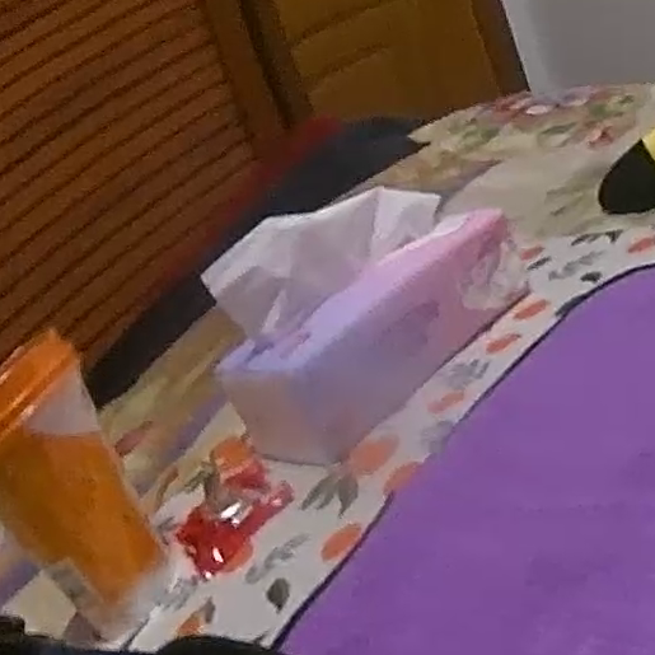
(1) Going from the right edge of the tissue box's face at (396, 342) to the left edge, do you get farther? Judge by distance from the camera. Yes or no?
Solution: no
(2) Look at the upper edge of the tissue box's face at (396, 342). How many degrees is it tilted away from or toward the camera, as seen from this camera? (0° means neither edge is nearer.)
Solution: 2° toward the camera
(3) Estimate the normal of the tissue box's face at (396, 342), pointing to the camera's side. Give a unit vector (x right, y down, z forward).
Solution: (0.50, 0.01, -0.86)
